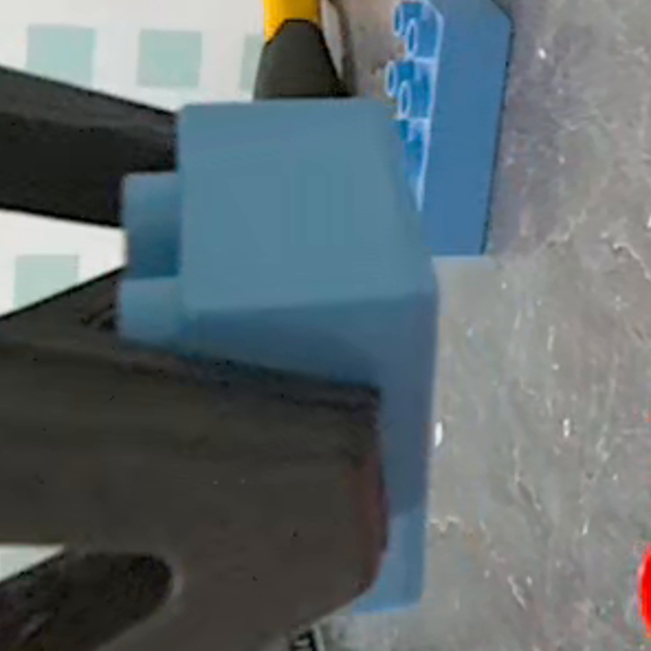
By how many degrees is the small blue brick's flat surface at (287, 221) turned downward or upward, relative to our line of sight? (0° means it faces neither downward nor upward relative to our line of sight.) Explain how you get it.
Normal (right, down, forward): (-0.05, -0.80, -0.59)
Result: upward by 57°
